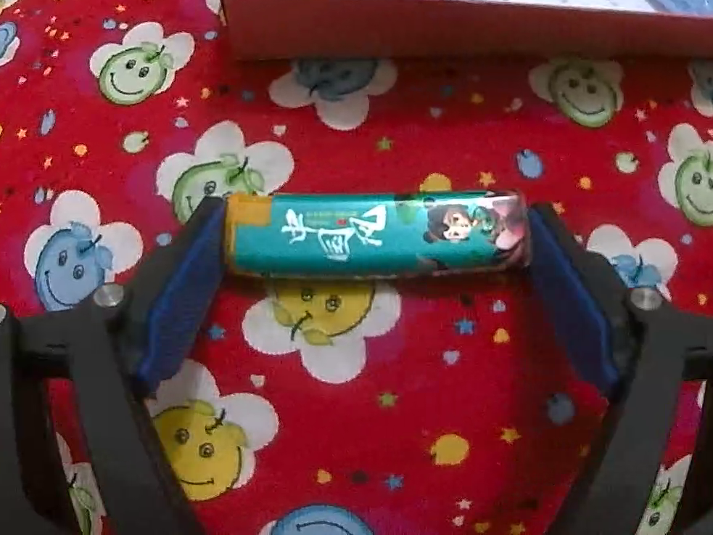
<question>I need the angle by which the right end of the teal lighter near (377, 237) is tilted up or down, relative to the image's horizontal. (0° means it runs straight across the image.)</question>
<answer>2 degrees up</answer>
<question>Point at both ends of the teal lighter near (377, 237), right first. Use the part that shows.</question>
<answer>(528, 226) and (225, 235)</answer>
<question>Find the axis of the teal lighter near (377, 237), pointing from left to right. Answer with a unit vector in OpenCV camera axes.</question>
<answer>x=1.00, y=-0.02, z=-0.02</answer>
